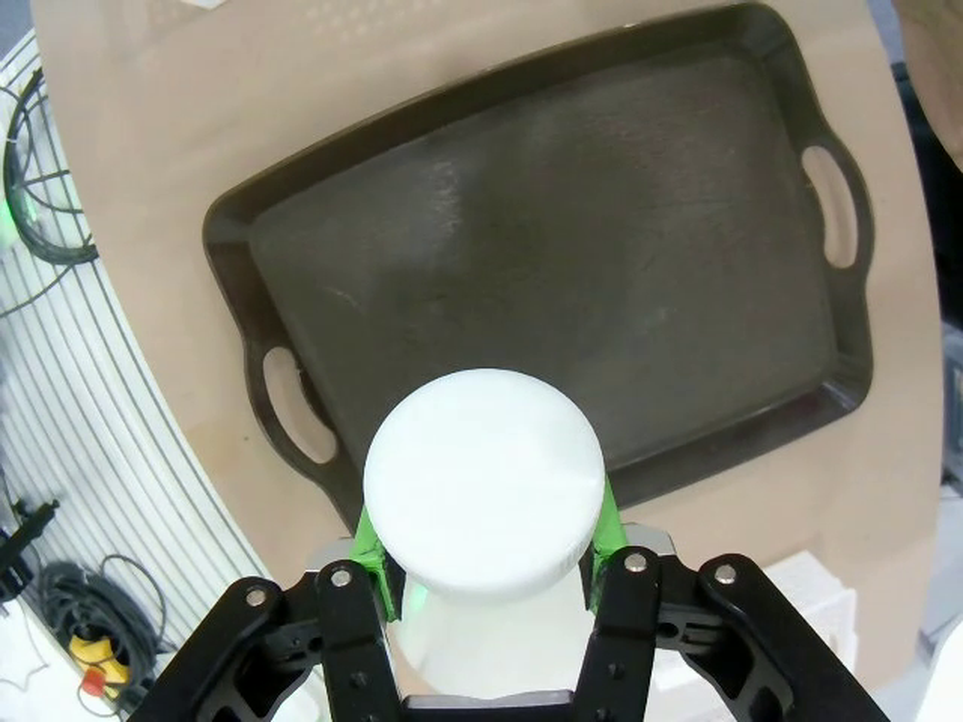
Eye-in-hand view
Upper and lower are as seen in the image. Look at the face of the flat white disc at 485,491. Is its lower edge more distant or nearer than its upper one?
Nearer
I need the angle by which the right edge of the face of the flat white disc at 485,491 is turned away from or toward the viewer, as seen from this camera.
4° toward the viewer
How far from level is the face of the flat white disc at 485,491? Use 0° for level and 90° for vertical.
48°
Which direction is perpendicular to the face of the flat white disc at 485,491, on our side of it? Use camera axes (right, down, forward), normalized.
x=-0.07, y=-0.50, z=-0.86
